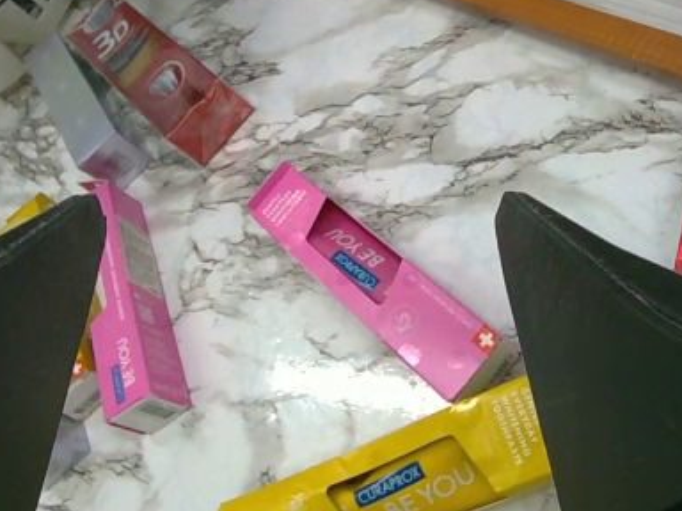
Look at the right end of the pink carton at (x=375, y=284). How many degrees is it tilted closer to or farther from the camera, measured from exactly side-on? closer by 35°
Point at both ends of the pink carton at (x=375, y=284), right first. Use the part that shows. (x=494, y=390) and (x=264, y=185)
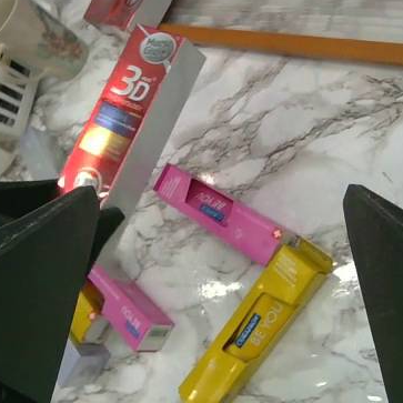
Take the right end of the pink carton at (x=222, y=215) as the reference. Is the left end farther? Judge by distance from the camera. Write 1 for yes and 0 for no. 1
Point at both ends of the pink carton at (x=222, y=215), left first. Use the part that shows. (x=159, y=176) and (x=286, y=255)
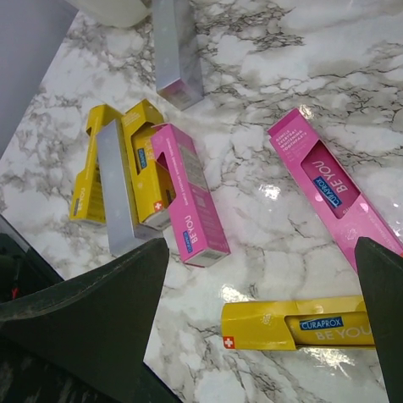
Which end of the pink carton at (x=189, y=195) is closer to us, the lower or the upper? lower
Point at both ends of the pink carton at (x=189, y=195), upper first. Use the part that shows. (x=169, y=122) and (x=209, y=265)
